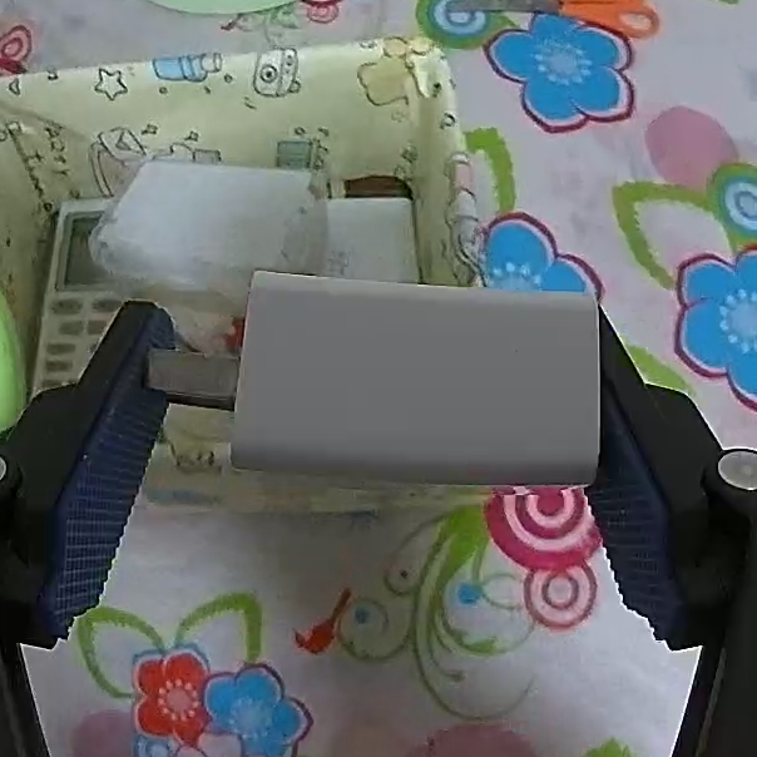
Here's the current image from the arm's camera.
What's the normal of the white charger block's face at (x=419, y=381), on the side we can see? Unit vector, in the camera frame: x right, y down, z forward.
x=0.04, y=-0.15, z=-0.99

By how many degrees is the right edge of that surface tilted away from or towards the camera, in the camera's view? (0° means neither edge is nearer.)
Away by 5°.

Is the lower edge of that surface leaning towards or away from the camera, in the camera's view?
Towards.

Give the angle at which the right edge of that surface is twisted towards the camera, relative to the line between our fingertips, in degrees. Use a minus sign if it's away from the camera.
-1

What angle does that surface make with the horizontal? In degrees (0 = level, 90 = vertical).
10°.

